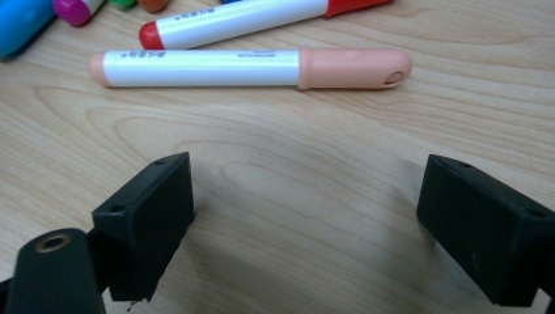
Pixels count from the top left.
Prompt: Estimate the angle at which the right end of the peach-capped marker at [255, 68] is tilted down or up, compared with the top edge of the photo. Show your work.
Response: Ends: right [411, 66]; left [89, 71]
Result: 1 degree up

